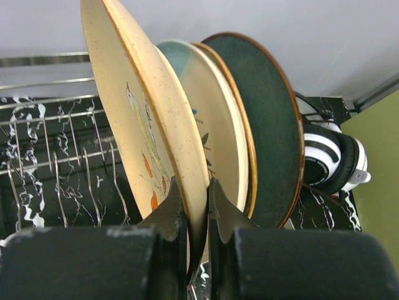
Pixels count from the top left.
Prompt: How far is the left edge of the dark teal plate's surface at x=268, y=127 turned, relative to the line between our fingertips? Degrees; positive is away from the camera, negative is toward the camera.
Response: 57

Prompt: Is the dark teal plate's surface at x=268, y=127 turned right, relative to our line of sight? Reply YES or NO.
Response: NO

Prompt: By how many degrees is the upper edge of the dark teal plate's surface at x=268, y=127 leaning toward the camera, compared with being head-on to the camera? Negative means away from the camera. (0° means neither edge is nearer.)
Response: 6

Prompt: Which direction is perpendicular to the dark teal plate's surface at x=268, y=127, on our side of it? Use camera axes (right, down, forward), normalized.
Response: [-0.84, 0.14, -0.52]

